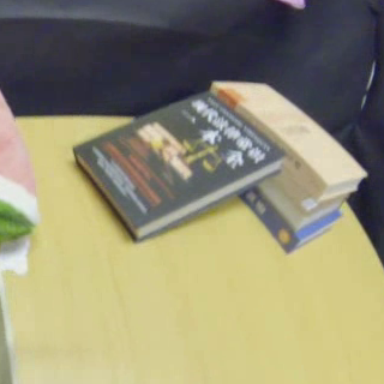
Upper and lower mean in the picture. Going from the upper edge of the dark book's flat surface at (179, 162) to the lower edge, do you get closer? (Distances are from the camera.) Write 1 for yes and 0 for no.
1
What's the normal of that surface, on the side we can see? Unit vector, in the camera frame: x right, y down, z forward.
(0.09, -0.56, -0.83)
